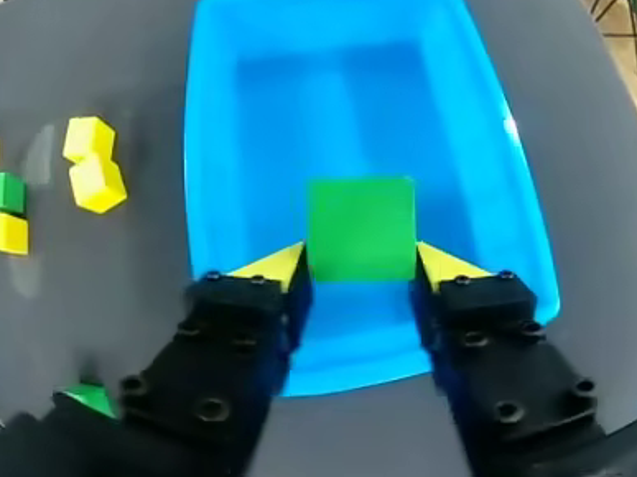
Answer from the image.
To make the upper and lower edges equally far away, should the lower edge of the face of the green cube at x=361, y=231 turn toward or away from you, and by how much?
Turn it 3 degrees toward me.

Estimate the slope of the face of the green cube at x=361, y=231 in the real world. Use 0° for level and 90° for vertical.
10 degrees.

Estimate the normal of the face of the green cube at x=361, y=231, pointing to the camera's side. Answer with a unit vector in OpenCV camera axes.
(-0.13, 0.08, -0.99)

